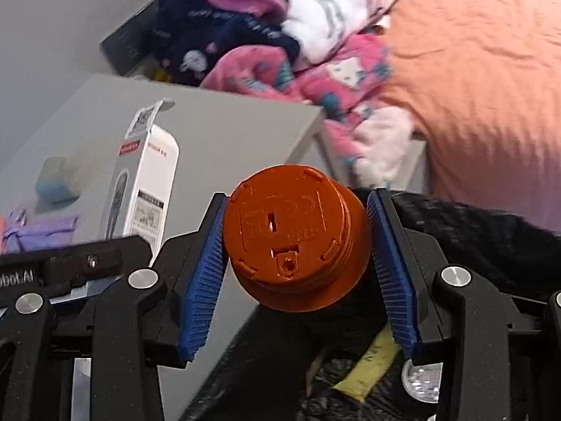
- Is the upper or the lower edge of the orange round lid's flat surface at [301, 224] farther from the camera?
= upper
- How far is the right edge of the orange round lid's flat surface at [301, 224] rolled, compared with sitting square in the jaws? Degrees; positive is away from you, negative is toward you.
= -10
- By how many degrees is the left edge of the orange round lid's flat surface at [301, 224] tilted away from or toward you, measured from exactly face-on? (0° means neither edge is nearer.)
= away by 10 degrees
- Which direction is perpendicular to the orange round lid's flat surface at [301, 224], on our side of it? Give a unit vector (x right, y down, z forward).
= [-0.22, -0.33, -0.92]
